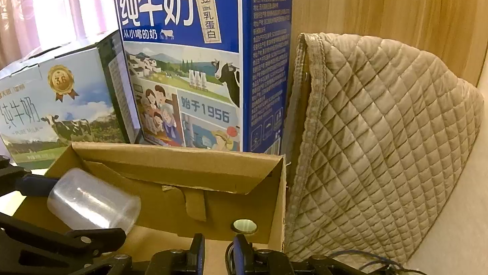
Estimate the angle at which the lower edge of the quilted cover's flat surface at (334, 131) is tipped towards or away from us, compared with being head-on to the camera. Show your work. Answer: Normal (right, down, forward): [0.02, 0.44, -0.90]
Result: 26 deg away from us
